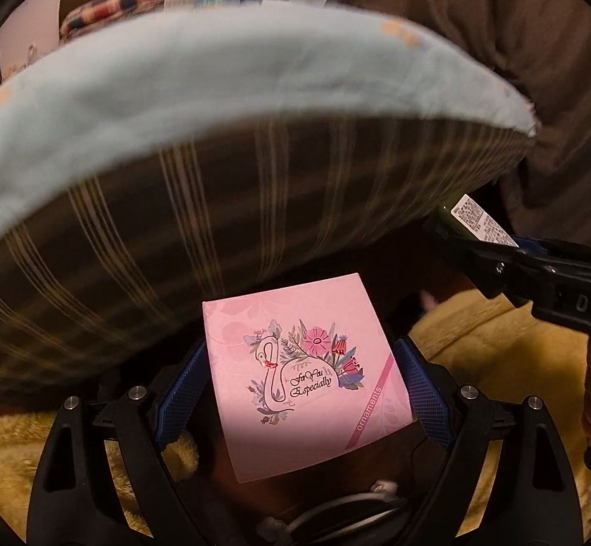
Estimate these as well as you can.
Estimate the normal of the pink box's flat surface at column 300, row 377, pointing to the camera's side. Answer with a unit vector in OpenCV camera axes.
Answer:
x=0.15, y=-0.52, z=-0.84
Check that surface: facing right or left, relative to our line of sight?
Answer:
right
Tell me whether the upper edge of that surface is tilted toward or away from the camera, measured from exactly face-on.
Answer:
away from the camera
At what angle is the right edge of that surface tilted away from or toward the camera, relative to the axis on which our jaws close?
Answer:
9° away from the camera
